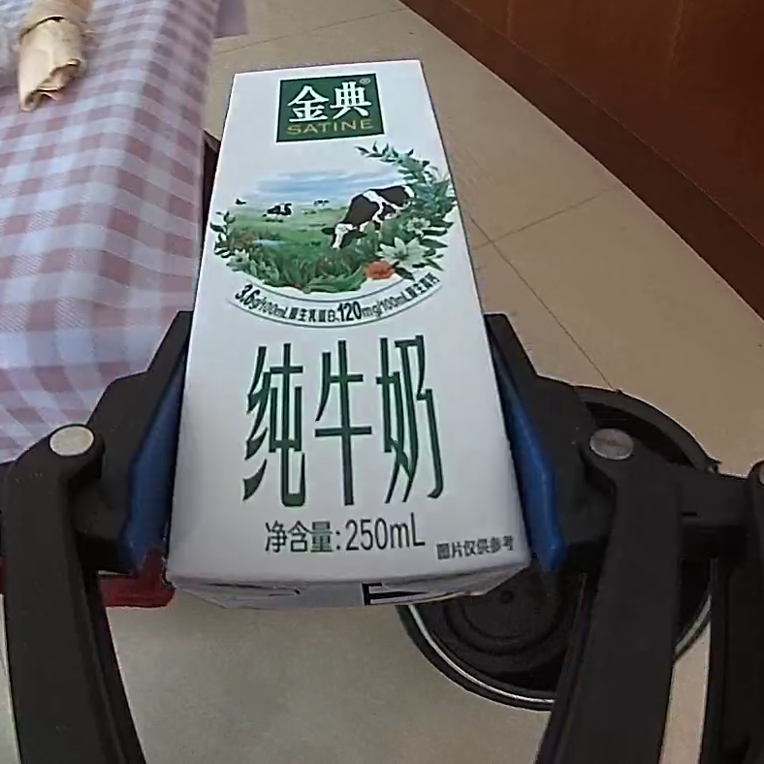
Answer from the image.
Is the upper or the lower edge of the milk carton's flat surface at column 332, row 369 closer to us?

lower

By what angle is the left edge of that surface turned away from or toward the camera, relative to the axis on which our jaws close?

away by 4 degrees

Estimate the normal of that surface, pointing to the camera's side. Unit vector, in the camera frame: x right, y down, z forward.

(-0.01, -0.46, -0.89)

